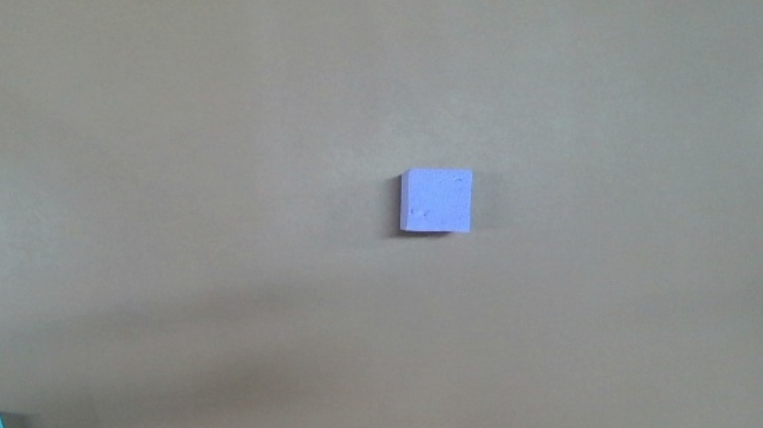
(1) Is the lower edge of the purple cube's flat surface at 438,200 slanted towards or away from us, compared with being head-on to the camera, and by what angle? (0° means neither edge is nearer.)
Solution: 3 deg towards us
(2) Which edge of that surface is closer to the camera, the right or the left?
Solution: the left edge
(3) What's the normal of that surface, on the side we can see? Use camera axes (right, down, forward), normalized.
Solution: (0.07, -0.03, -1.00)
